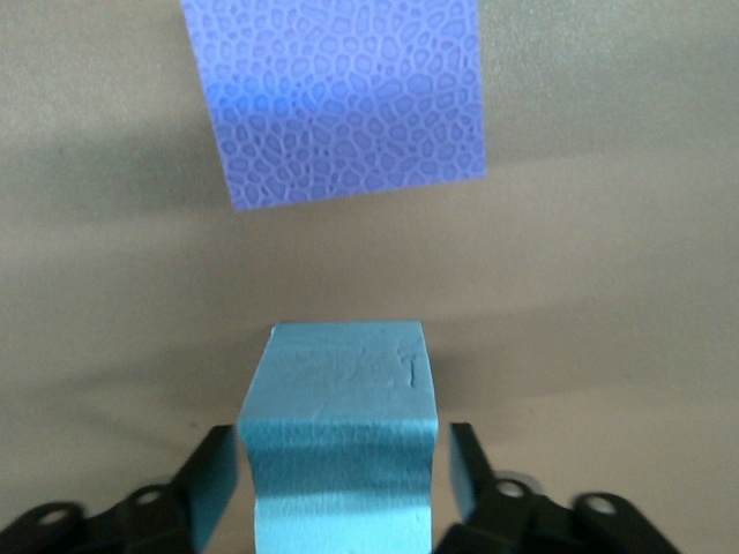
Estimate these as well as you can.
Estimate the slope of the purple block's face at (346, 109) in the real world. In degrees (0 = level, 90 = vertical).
3°
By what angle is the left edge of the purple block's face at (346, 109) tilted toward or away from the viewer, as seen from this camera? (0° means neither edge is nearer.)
3° away
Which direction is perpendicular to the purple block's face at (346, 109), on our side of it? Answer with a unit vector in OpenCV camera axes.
[0.00, 0.43, -0.90]
